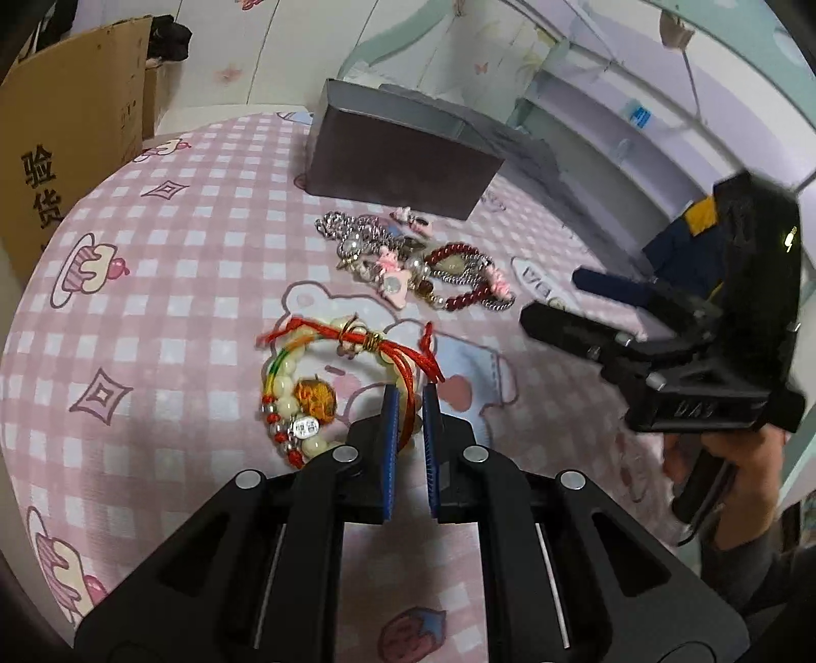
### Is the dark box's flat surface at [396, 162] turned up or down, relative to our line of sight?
Down.

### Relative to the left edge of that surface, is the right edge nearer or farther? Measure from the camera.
Farther.

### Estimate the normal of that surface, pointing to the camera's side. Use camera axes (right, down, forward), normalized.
x=0.24, y=0.84, z=-0.49

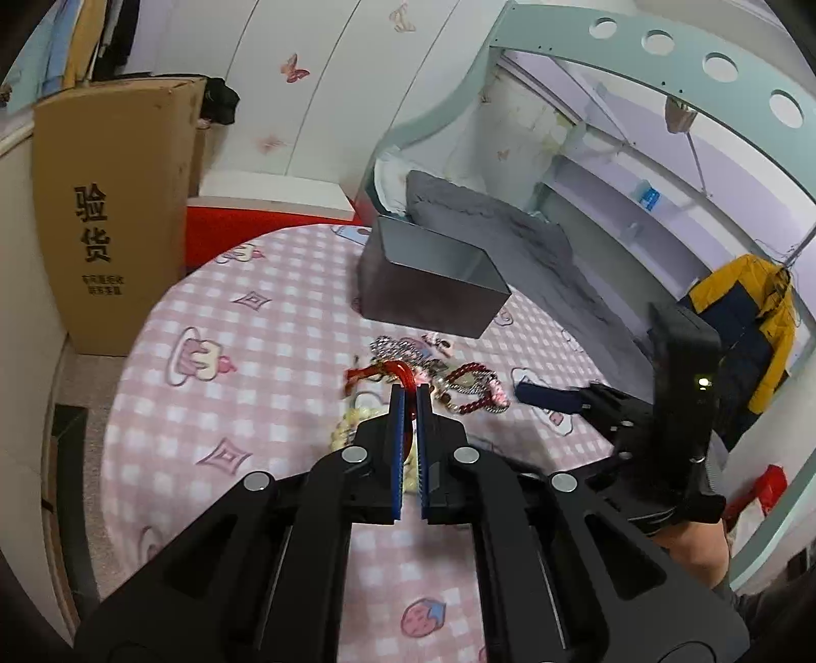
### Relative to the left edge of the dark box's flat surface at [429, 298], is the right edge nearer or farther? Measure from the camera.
Farther.

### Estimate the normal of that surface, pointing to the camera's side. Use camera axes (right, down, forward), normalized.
x=0.16, y=0.72, z=-0.68

